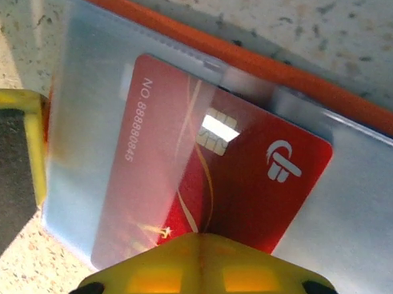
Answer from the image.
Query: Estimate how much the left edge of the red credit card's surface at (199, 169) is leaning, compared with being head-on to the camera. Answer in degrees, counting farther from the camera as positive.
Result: 27
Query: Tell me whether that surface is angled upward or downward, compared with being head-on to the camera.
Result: Down.
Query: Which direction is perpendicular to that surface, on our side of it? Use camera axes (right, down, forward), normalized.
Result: x=-0.43, y=0.32, z=-0.85
